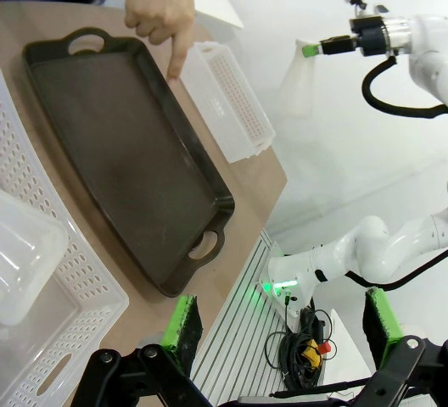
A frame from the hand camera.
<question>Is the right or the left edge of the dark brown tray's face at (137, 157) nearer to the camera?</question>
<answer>Left.</answer>
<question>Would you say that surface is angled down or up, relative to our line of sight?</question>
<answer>Up.</answer>
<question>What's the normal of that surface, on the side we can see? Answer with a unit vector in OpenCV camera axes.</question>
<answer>[0.79, -0.35, -0.50]</answer>
